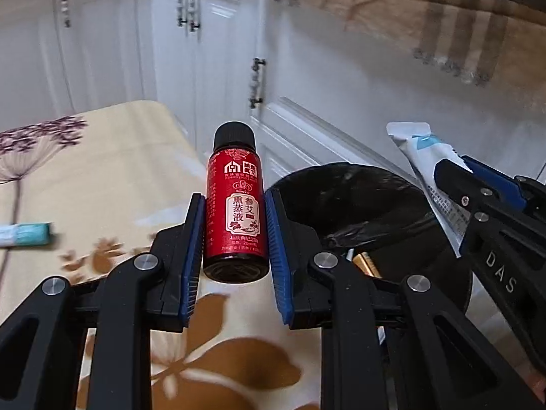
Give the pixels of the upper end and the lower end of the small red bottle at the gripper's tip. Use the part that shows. (232,122) and (237,282)
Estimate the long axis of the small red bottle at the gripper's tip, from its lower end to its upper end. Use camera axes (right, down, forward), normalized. x=-0.10, y=-0.84, z=0.53
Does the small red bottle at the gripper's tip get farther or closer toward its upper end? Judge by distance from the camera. farther
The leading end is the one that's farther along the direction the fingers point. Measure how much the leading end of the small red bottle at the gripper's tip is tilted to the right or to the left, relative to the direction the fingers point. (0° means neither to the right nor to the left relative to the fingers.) 1° left
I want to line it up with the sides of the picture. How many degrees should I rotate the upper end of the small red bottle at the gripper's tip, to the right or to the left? turn it 2° right
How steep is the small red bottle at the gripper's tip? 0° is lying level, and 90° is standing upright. 8°
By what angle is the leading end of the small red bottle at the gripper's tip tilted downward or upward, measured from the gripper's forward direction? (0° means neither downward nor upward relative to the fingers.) 27° up
